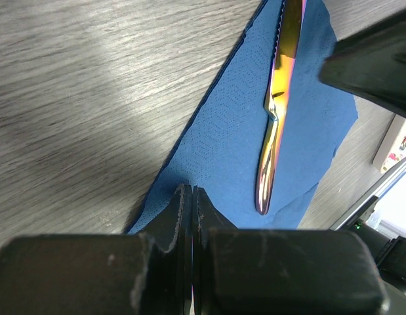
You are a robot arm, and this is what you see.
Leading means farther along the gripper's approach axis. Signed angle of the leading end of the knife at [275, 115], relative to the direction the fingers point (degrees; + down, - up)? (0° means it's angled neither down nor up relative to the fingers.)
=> -74
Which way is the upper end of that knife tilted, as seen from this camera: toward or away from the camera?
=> Toward
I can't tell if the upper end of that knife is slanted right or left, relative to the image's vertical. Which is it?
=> Right
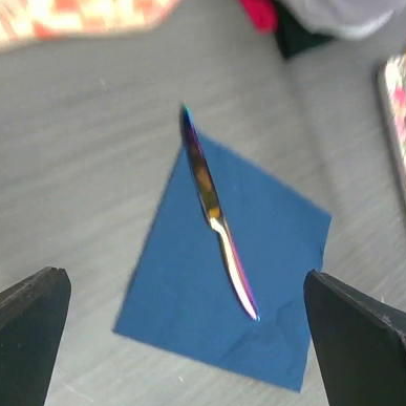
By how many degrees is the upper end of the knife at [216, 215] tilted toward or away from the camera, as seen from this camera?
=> Toward by 4°
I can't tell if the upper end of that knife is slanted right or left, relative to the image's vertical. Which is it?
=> Left
